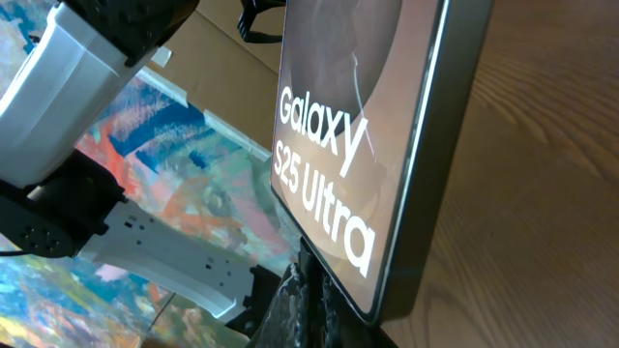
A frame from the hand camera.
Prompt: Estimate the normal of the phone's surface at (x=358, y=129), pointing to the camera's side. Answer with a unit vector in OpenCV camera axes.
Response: [-0.92, -0.02, -0.40]

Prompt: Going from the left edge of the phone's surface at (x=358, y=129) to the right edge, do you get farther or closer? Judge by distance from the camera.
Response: Closer

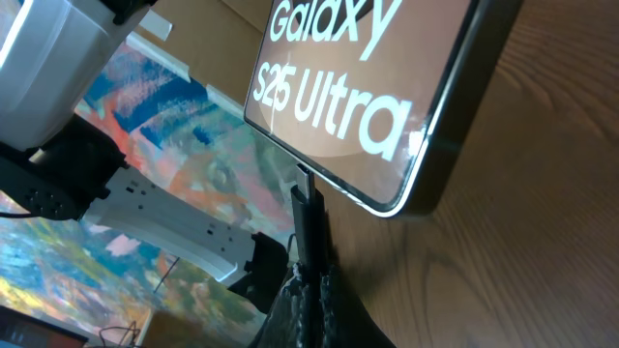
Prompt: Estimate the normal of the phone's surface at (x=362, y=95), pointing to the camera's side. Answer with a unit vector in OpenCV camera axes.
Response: [-0.82, -0.15, -0.55]

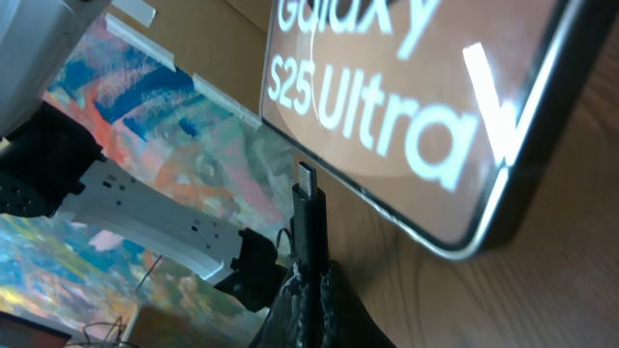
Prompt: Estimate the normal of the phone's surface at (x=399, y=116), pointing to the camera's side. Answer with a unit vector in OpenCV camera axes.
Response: [-0.87, -0.01, -0.49]

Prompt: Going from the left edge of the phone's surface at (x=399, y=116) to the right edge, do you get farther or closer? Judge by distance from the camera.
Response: Closer

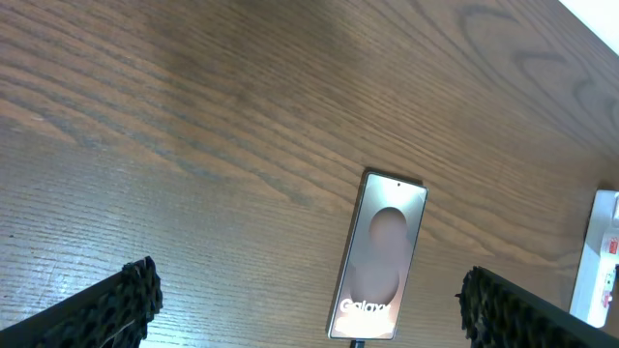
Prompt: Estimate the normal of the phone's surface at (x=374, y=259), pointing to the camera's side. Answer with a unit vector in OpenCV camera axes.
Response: [0.38, 0.07, -0.92]

